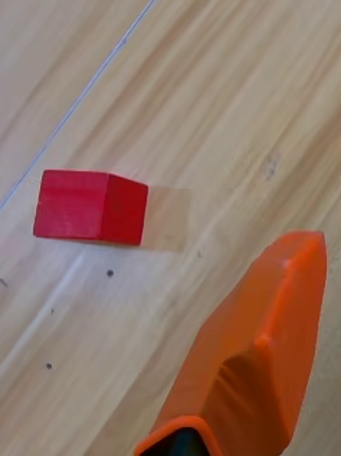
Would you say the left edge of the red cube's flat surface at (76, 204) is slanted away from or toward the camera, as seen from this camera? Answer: away
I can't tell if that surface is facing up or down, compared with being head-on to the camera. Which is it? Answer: up
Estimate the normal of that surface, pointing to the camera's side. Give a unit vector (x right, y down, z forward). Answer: (-0.50, -0.13, -0.86)
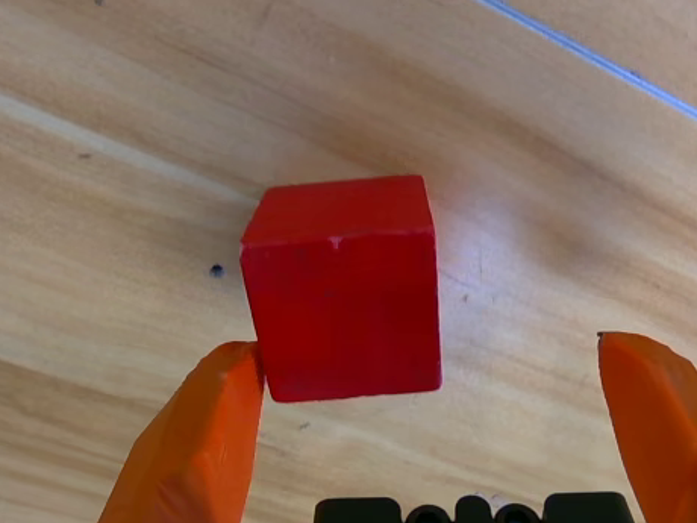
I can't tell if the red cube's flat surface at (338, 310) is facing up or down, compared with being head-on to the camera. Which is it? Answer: down
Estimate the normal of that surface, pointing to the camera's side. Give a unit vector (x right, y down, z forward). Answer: (-0.04, 0.40, -0.91)
